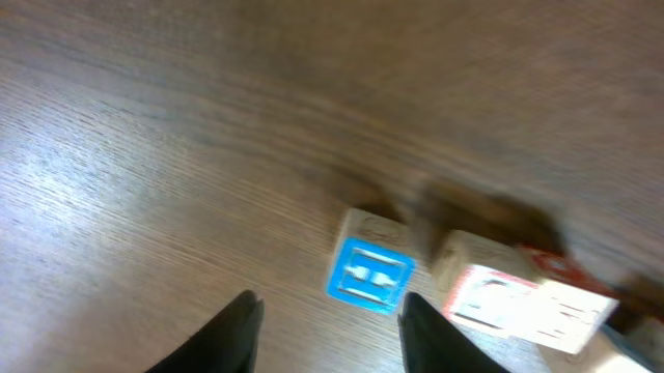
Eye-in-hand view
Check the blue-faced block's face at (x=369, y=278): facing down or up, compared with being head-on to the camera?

Down

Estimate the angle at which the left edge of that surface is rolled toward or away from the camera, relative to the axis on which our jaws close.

4° away

